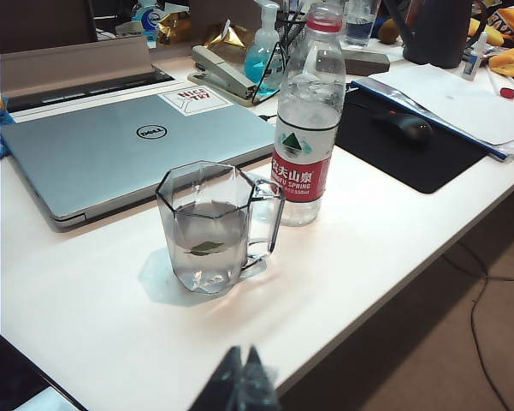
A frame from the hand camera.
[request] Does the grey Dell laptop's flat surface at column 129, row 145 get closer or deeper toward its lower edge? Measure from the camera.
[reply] closer
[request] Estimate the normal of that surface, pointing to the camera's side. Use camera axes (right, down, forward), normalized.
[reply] (0.06, -0.78, -0.63)
